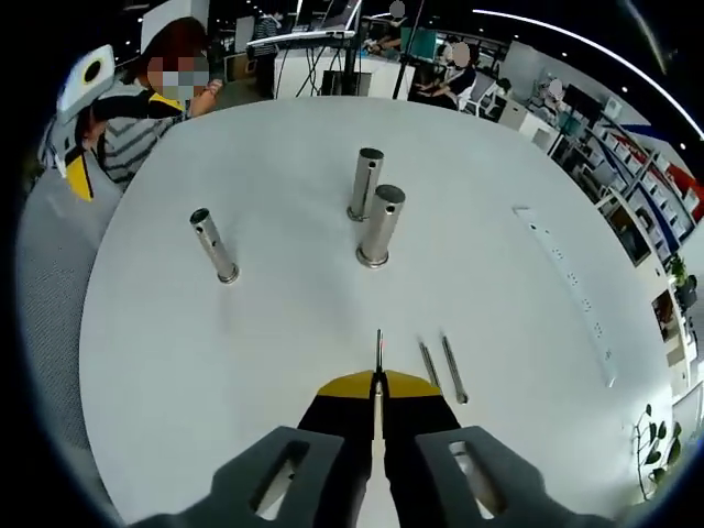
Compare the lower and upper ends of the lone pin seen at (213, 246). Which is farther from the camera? lower
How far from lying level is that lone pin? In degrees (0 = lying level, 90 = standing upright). 89°
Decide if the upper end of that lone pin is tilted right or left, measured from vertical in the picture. left
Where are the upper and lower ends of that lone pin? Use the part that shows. (196, 210) and (232, 281)
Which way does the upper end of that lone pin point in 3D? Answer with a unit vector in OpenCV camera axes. (0.12, -0.56, -0.82)
